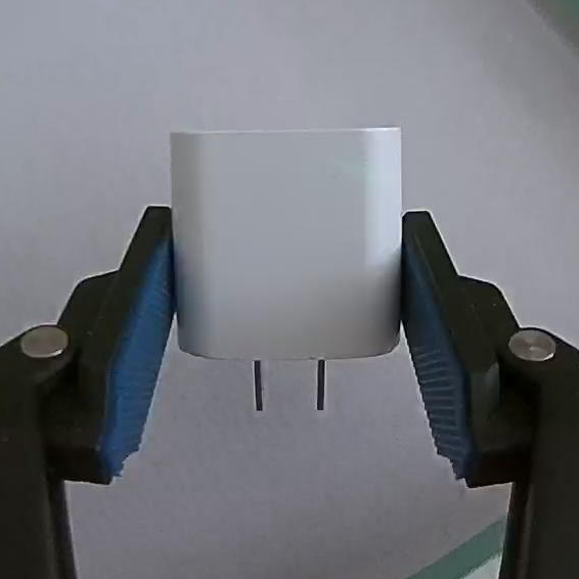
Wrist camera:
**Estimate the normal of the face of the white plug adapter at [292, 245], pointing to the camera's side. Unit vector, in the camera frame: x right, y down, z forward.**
[0.06, 0.20, -0.98]

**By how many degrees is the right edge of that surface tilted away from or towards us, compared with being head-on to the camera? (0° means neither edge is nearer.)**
4° away from us

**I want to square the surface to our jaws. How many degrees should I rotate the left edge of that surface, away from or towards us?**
turn it 3° away from us

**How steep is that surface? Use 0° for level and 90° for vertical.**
19°

